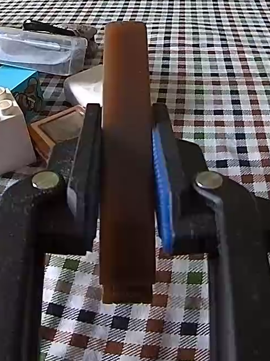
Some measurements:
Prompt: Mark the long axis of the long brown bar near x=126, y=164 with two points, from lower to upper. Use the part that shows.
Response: x=127, y=303 and x=125, y=22

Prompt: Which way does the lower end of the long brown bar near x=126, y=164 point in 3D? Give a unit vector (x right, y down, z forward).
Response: x=0.02, y=0.99, z=-0.15

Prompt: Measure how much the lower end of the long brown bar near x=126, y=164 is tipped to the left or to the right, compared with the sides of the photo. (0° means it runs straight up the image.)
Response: 0°.

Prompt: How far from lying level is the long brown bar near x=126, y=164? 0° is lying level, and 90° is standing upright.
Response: 31°.

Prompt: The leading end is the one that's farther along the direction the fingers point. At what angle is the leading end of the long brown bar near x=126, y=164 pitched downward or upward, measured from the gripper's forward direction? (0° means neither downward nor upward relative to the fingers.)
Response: 40° up.

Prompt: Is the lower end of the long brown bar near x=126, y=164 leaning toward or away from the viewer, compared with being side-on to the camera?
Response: Toward.

